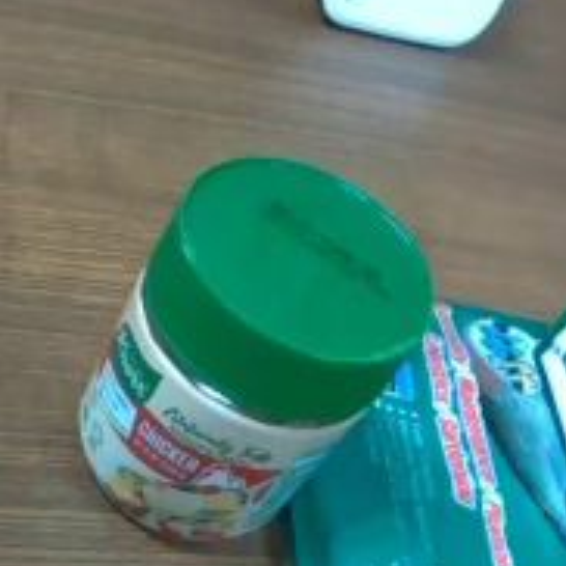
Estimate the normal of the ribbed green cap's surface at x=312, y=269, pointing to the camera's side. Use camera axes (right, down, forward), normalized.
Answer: (0.41, -0.64, -0.65)
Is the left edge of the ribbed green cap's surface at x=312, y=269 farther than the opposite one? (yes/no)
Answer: no
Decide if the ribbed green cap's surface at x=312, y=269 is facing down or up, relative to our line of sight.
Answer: up
